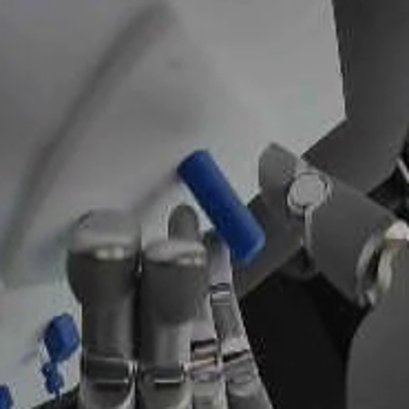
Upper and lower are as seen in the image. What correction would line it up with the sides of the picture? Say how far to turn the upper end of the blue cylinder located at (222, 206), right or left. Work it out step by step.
Ends: upper (189, 154); lower (255, 257)
Result: turn it right by 33°

